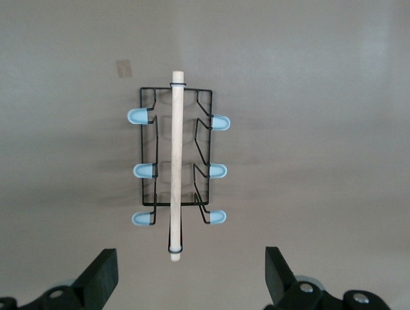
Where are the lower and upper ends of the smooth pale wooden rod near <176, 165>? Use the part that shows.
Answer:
<174, 261> and <179, 71>
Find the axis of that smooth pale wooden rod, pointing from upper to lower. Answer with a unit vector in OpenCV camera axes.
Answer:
[-0.05, 0.98, 0.21]
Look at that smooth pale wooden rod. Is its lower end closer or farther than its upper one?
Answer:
farther
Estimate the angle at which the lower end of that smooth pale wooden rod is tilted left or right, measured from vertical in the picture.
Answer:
1° left
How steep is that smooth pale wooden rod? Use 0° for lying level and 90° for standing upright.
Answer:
0°
